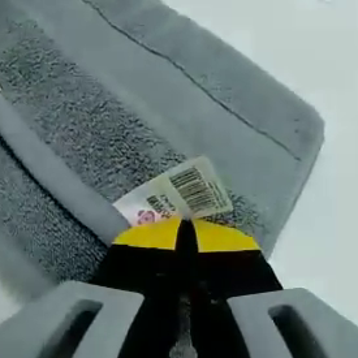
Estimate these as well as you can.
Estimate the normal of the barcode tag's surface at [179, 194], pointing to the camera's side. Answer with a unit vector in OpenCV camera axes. x=0.10, y=-0.16, z=-0.98
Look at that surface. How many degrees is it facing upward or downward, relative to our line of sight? Upward by 6 degrees
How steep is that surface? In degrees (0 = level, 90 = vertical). 16 degrees
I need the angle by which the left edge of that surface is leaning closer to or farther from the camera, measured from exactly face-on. Closer to the camera by 6 degrees
